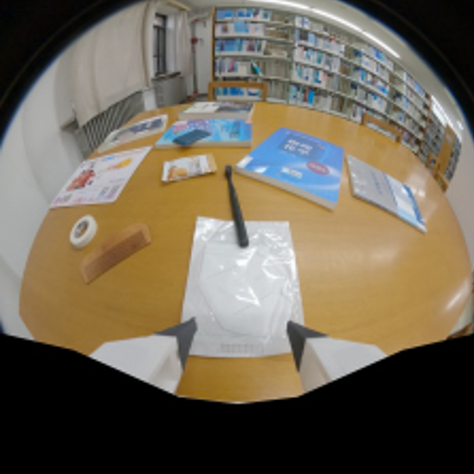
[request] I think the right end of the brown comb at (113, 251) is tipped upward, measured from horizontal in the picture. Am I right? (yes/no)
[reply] Yes.
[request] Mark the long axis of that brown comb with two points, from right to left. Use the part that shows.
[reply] (147, 228) and (81, 274)
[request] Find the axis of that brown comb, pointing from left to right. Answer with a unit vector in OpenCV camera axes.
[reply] x=0.78, y=-0.51, z=0.37
